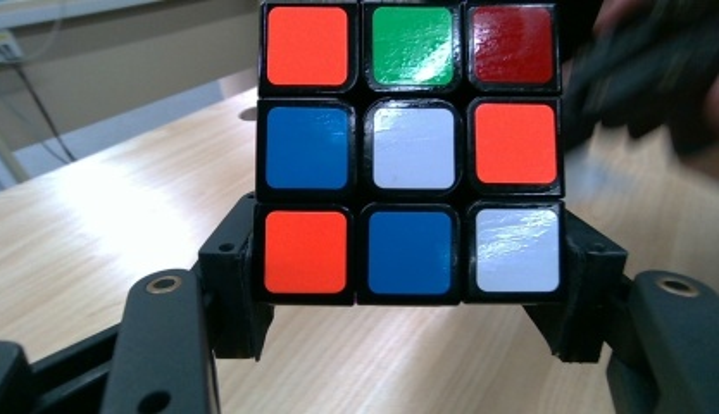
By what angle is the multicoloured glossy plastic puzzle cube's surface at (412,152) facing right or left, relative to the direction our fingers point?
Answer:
1° left
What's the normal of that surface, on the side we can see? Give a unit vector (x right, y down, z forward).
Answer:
x=0.00, y=-0.03, z=-1.00
